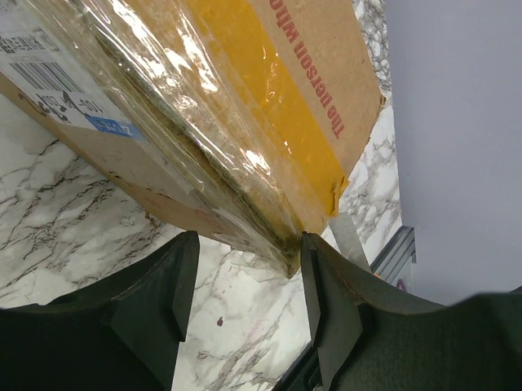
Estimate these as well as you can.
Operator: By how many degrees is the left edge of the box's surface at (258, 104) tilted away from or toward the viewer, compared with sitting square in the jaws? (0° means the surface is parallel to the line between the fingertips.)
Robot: Toward by 46°.
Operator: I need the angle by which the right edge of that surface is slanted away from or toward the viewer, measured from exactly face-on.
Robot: Away by 45°.
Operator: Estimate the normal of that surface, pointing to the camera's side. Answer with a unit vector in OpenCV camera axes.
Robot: x=0.71, y=0.10, z=-0.70
